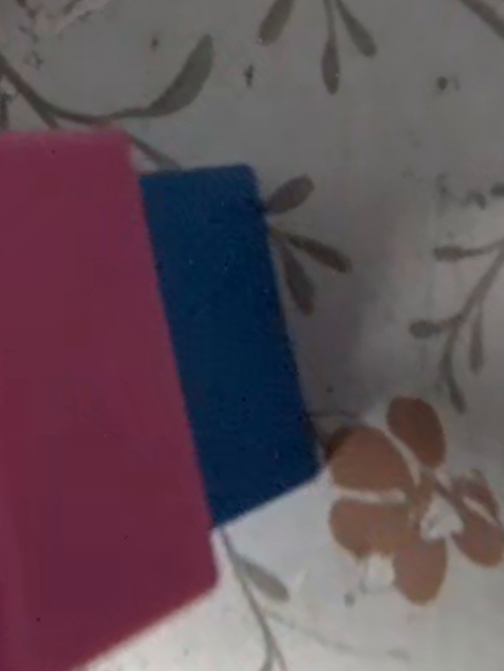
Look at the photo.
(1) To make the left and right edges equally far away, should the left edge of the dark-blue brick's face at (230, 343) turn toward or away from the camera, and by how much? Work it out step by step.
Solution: Normal (right, down, forward): (0.74, -0.14, -0.66)
Result: turn it away from the camera by 47 degrees
